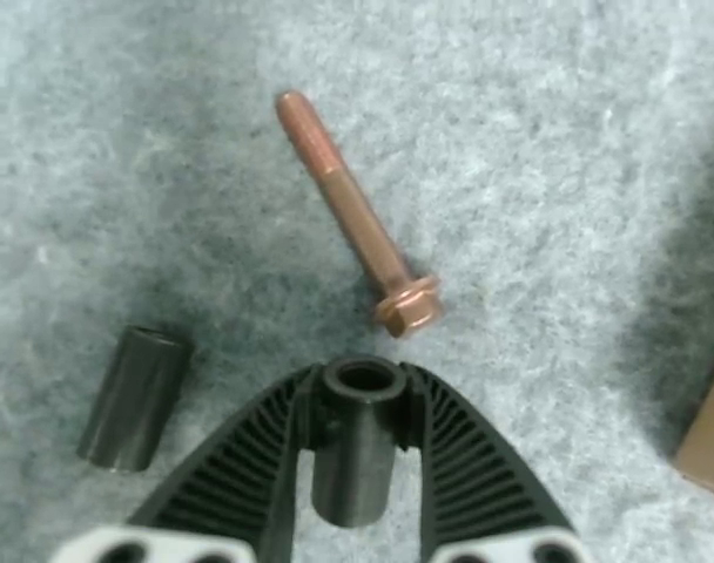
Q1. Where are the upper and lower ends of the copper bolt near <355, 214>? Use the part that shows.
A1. <283, 94> and <423, 326>

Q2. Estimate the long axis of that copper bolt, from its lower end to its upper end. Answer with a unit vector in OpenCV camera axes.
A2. x=-0.49, y=-0.84, z=0.25

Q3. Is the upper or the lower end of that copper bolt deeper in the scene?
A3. The upper end

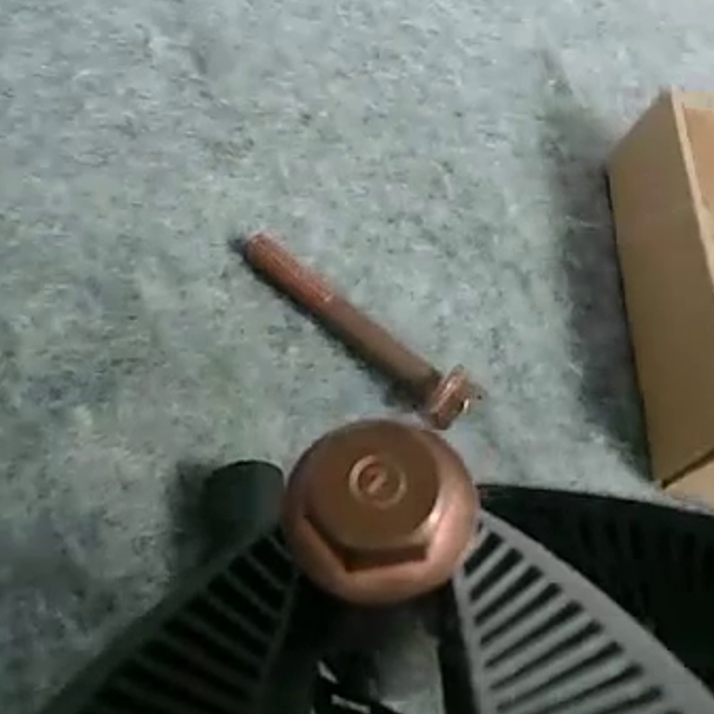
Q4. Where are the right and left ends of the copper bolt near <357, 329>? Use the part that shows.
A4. <465, 415> and <245, 240>

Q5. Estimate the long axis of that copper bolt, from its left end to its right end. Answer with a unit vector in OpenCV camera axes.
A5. x=0.78, y=0.62, z=-0.07

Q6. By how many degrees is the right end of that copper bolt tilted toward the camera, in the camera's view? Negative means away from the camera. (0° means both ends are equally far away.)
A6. 5

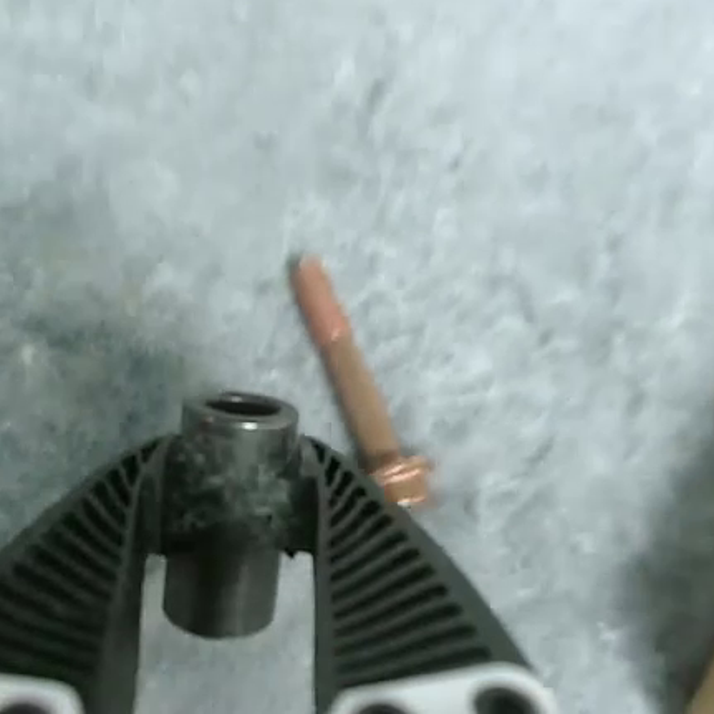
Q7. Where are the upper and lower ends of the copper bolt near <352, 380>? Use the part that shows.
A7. <299, 258> and <407, 508>

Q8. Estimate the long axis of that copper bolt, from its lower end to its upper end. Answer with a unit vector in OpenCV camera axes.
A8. x=-0.37, y=-0.84, z=0.39

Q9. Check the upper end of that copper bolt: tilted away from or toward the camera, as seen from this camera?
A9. Away from the camera

